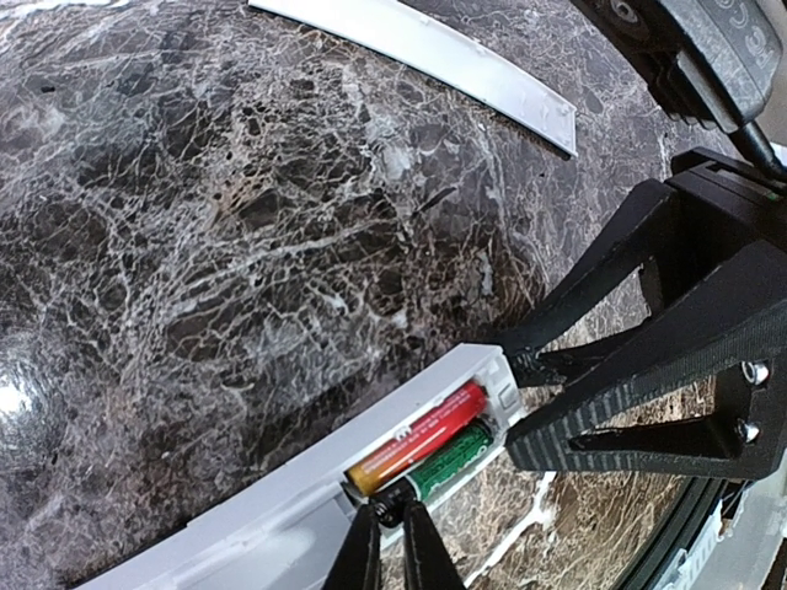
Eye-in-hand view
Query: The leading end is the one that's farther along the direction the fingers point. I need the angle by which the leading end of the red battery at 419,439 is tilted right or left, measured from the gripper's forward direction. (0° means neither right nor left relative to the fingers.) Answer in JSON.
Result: {"direction": "right", "degrees": 54}
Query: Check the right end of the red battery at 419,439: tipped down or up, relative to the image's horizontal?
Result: Up.
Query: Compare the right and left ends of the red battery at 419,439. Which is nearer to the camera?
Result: Left.
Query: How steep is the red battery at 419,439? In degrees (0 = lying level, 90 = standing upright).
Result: 1°.
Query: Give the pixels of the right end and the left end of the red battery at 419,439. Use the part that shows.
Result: 483,391 and 354,485
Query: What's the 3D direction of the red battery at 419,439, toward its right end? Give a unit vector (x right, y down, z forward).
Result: x=0.78, y=-0.42, z=0.45
